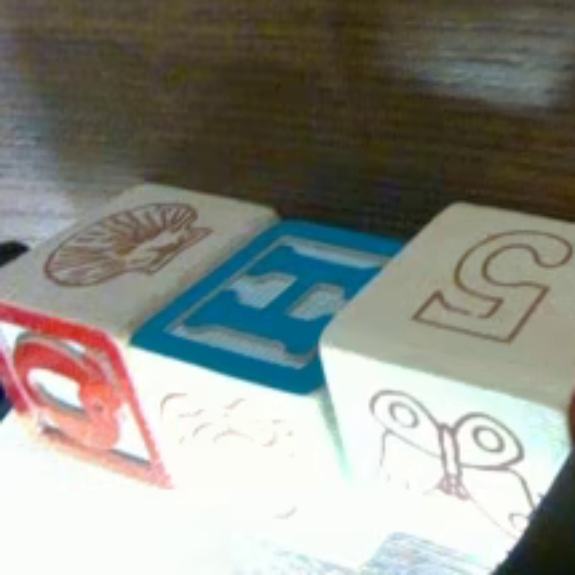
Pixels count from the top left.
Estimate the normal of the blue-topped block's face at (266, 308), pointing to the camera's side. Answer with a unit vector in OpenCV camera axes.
(-0.26, -0.77, -0.59)
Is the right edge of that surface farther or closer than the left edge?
Closer.
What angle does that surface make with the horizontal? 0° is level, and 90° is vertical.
87°.
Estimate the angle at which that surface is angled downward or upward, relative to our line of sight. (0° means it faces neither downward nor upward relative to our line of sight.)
Up by 51°.
